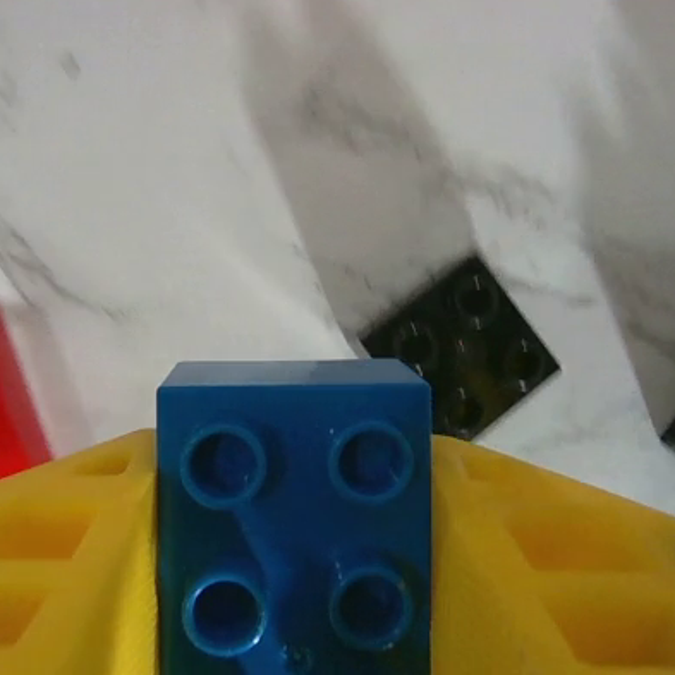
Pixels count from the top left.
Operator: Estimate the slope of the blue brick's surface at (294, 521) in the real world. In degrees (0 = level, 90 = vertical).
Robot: 4 degrees
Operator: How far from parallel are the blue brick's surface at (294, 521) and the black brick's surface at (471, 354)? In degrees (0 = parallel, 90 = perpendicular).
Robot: 7 degrees
